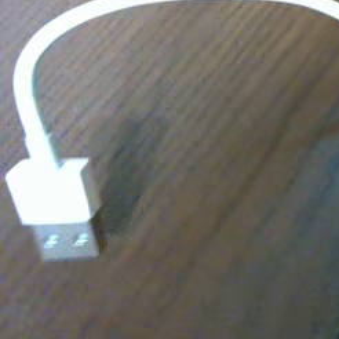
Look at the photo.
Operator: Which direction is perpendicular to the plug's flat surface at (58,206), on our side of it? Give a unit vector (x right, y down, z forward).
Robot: (-0.34, 0.41, -0.85)
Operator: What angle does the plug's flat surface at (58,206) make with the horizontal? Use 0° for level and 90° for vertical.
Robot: 39 degrees
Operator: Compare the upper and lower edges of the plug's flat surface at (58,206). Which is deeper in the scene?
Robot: the lower edge
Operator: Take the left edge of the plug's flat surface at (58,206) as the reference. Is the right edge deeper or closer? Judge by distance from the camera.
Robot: closer
